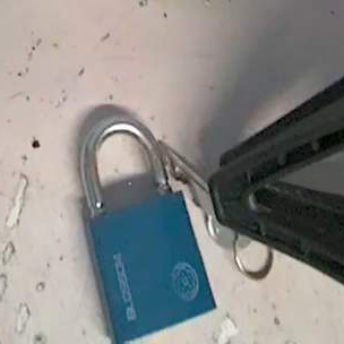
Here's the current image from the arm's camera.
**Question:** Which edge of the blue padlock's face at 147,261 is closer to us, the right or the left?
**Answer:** Left

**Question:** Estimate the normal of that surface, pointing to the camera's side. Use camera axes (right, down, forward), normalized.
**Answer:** x=0.33, y=-0.16, z=-0.93

